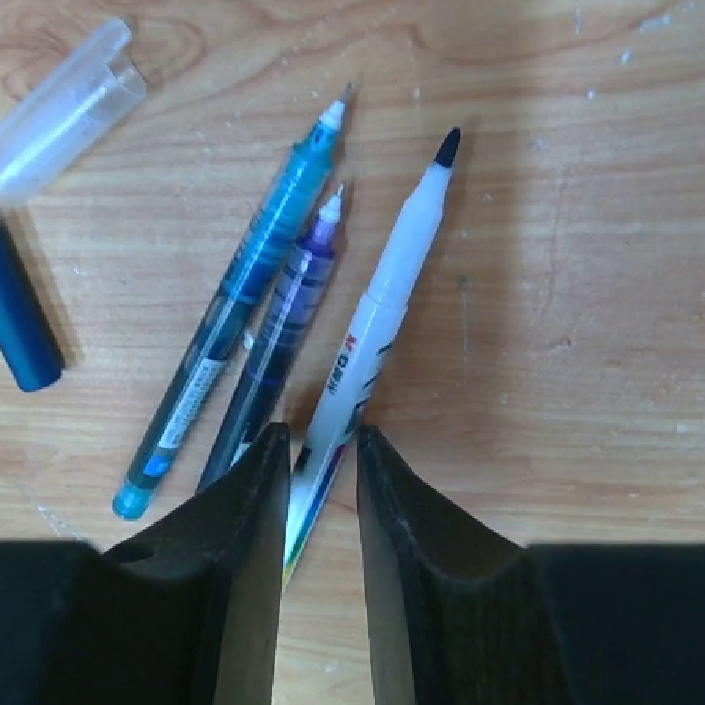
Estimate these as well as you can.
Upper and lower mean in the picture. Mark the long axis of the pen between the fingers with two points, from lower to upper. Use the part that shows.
<272, 575> and <455, 128>
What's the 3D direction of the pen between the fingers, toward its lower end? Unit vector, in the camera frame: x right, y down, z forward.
x=-0.34, y=0.86, z=0.38
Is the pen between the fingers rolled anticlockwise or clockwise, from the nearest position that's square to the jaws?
clockwise
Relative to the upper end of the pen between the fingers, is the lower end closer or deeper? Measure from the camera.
deeper
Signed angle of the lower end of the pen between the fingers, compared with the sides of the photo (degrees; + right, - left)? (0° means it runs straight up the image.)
-22
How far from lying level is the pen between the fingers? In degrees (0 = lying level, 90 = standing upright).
4°
